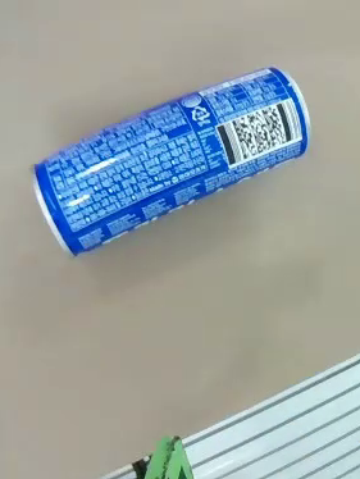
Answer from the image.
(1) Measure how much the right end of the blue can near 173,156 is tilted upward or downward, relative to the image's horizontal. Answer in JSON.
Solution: {"direction": "up", "degrees": 24}
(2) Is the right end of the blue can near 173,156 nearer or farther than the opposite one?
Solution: Farther
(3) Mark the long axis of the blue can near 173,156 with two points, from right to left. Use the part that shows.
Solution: 304,103 and 46,220
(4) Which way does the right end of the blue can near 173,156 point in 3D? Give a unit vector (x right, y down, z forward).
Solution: [0.89, -0.44, 0.08]
